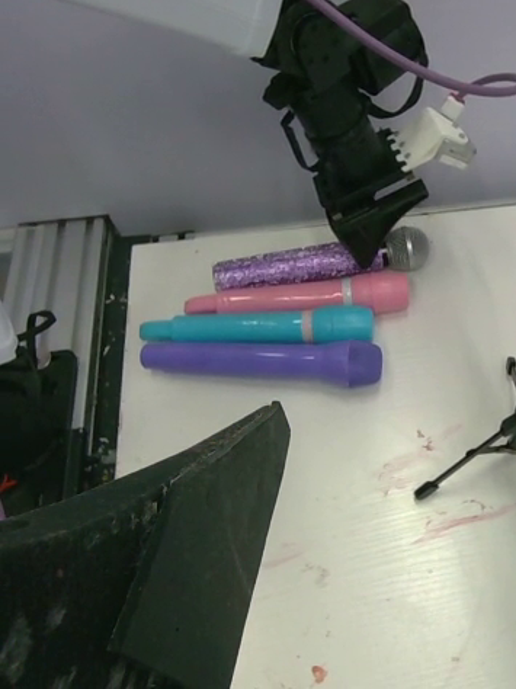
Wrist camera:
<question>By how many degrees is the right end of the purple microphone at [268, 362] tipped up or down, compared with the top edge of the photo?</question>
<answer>2° down</answer>
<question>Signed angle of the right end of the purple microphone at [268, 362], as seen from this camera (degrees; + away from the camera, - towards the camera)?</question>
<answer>-19</answer>
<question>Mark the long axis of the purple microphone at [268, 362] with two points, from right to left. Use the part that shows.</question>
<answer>[381, 366] and [141, 357]</answer>
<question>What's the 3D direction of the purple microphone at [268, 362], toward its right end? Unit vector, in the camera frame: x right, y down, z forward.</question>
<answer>x=0.94, y=0.04, z=-0.34</answer>
